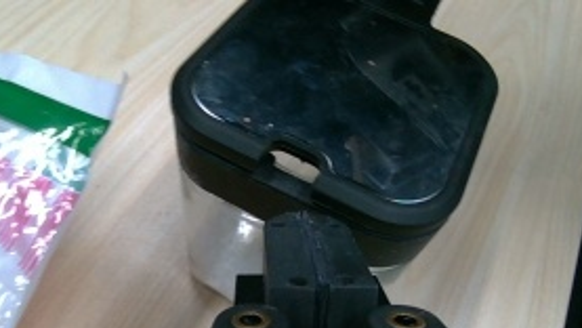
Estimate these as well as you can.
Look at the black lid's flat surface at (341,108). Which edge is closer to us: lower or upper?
Lower
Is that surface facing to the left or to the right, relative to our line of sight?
Right
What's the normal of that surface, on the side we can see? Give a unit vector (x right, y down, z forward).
x=0.16, y=-0.63, z=-0.76
